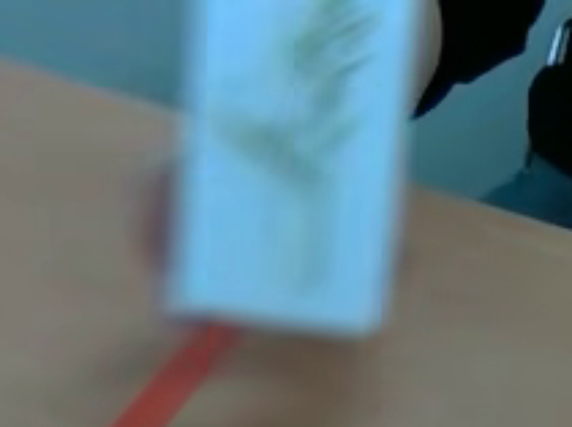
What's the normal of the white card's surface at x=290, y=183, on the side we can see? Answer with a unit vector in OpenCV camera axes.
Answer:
(0.07, -0.04, -1.00)
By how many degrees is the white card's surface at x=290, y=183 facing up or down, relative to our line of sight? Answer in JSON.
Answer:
{"direction": "up", "degrees": 4}
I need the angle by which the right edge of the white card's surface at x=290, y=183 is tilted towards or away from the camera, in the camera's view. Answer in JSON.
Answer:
{"direction": "away", "degrees": 4}
